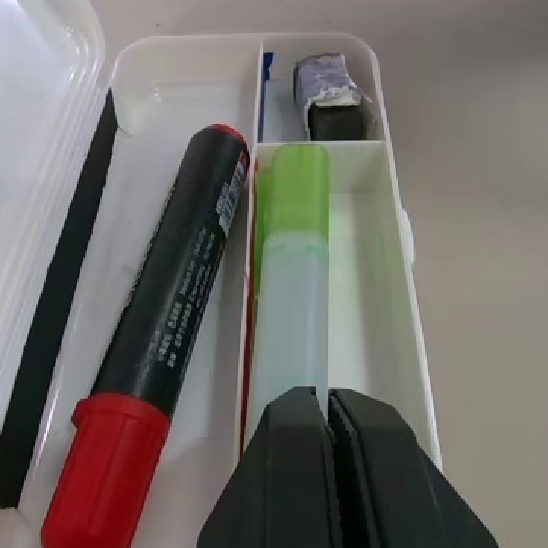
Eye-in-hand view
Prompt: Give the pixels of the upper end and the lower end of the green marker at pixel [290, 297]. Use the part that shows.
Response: [301, 145] and [279, 441]

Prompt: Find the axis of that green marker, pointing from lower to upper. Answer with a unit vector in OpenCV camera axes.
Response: x=0.07, y=-0.74, z=0.67

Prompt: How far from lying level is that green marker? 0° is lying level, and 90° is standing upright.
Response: 0 deg

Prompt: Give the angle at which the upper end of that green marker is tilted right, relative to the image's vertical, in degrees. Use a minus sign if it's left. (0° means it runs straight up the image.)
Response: 4

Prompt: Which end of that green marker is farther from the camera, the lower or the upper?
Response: the upper end

